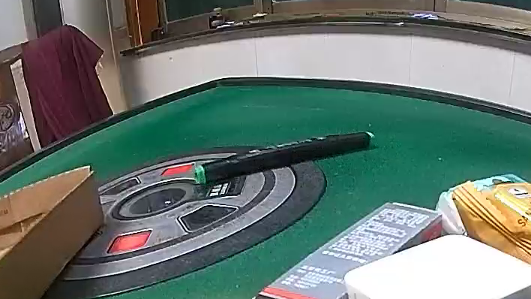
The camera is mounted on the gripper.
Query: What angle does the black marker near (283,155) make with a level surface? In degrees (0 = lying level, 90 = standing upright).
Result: 0°.
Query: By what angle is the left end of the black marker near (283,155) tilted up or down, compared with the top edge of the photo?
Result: Down by 13°.
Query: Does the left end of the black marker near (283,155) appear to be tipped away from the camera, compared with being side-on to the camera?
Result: No.
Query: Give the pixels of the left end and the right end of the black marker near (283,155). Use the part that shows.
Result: (195,178) and (372,139)
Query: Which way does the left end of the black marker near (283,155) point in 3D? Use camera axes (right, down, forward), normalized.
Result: x=-0.92, y=0.20, z=-0.33
